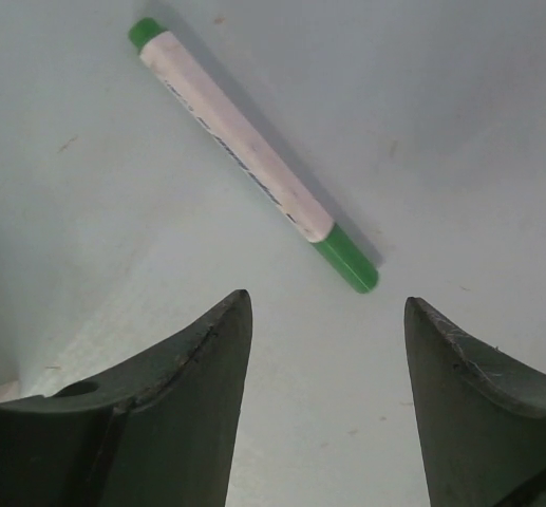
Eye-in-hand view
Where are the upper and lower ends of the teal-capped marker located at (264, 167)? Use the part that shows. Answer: (136, 24) and (372, 288)
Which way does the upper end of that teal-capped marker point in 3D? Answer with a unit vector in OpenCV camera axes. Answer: [-0.67, -0.70, -0.23]
